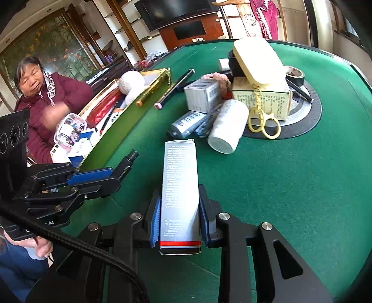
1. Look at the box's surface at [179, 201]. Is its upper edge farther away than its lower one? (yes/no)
yes
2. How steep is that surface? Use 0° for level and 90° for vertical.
19 degrees
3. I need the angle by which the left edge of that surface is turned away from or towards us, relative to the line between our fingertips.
away from us by 2 degrees
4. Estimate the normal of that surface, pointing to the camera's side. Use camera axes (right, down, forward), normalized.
[0.02, -0.60, -0.80]
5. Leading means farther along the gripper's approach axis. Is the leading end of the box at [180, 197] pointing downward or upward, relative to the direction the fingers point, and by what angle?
upward by 39 degrees
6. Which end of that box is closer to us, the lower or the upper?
the lower end
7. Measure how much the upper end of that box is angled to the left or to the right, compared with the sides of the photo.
0 degrees
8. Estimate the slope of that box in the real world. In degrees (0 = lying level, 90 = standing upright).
1 degree
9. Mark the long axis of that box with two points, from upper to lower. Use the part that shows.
[179, 139] and [180, 254]
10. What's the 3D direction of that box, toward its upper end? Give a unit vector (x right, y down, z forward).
[-0.03, -0.80, 0.60]
